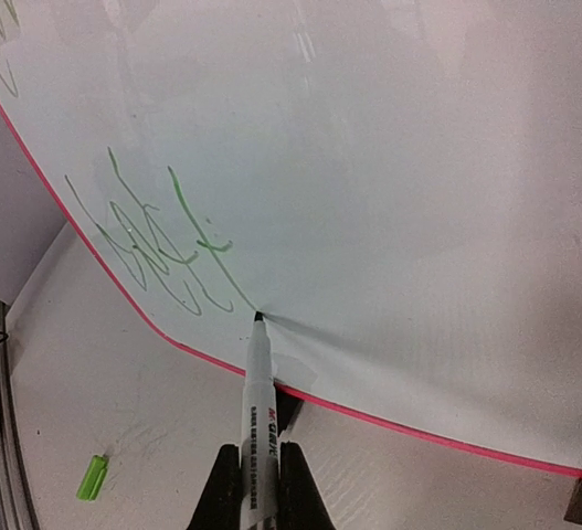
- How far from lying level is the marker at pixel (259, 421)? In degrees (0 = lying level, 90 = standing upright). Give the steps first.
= Ends: upper (260, 313); lower (258, 529)
Axis, lower to upper (right, down, forward): [-0.07, -0.44, 0.89]
Up: [-0.49, -0.49, -0.72]
Result: 23 degrees
